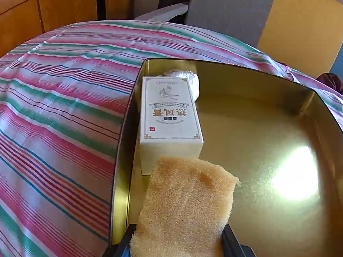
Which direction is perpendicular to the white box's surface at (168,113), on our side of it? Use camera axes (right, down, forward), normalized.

[0.08, -0.67, -0.74]

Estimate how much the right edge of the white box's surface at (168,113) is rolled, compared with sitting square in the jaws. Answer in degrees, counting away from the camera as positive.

5

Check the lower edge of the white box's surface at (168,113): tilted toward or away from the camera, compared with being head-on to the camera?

toward

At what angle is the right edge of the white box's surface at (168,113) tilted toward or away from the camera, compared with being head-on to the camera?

5° away

